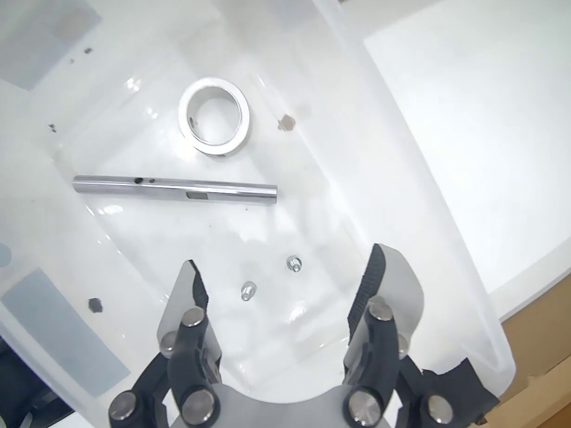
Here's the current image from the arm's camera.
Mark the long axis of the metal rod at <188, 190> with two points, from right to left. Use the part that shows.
<276, 195> and <72, 185>
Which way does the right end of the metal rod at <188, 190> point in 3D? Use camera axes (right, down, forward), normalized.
(1.00, 0.07, 0.03)
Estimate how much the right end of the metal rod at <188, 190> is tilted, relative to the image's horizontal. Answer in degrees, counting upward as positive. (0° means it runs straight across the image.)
-3
